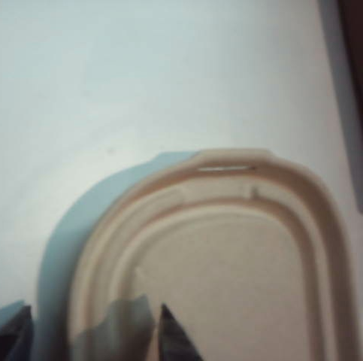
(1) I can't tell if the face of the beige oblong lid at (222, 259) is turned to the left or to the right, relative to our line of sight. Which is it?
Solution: Right
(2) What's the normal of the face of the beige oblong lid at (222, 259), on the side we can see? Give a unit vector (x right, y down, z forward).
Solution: (0.53, -0.06, -0.84)
